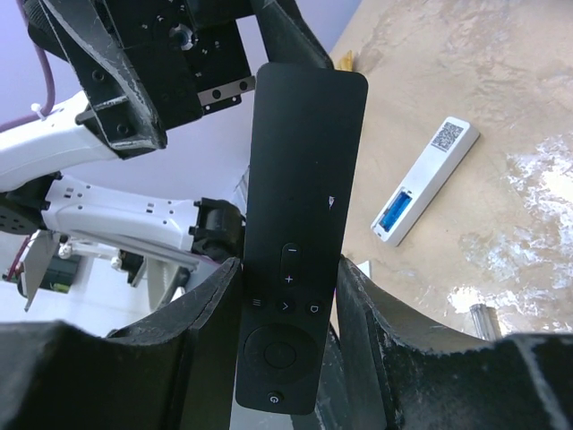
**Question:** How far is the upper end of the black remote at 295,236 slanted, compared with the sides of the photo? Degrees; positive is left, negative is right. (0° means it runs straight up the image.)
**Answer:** -6

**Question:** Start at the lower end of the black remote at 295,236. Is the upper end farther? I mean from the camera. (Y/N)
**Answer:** N

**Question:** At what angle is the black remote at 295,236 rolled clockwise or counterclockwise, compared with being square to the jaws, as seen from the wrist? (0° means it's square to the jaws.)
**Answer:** 7 degrees clockwise

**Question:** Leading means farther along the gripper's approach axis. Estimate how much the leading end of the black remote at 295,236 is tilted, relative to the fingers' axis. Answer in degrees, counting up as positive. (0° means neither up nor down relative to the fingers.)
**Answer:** 58

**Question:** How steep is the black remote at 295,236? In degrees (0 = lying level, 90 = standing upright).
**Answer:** 23 degrees

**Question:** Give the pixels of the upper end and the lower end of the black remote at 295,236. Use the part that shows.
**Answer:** 314,67 and 275,412

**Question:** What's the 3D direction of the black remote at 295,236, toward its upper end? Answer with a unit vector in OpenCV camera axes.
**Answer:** [0.10, -0.95, -0.29]

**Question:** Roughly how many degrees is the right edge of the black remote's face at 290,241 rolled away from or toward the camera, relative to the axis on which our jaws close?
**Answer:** 1 degree toward the camera

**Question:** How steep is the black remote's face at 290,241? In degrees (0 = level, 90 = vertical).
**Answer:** 67 degrees

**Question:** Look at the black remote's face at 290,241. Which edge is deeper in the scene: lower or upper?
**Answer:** the lower edge

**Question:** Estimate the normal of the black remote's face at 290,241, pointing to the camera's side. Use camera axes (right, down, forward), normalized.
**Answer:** [-0.03, 0.29, -0.96]

